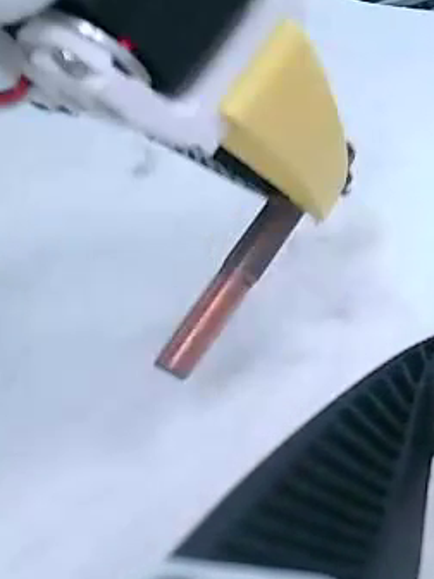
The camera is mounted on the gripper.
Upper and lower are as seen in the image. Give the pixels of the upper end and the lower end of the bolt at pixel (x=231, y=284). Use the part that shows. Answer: (x=289, y=202) and (x=168, y=373)
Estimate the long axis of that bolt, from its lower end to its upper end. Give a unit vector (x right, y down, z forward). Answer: x=0.53, y=-0.82, z=0.21
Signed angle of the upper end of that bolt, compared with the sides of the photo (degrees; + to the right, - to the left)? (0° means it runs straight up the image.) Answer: 35
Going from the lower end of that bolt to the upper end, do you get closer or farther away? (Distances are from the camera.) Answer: farther away
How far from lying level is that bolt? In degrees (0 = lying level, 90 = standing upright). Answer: 27°
